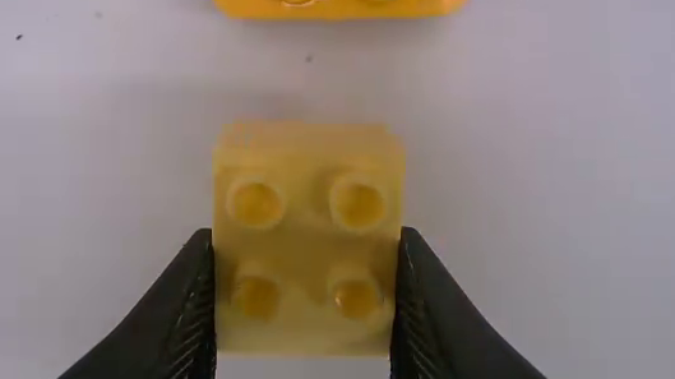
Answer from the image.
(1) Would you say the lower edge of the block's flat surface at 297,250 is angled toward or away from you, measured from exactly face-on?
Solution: Away from me
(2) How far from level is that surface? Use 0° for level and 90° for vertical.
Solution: 4 deg
